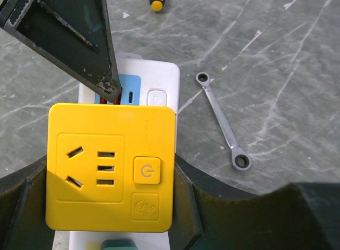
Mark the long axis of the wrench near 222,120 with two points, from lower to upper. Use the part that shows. 245,170 and 199,72
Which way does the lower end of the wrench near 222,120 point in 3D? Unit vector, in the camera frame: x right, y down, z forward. x=0.32, y=0.89, z=-0.33
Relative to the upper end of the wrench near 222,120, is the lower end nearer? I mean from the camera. Yes
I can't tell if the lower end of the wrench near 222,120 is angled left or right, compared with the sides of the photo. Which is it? Right
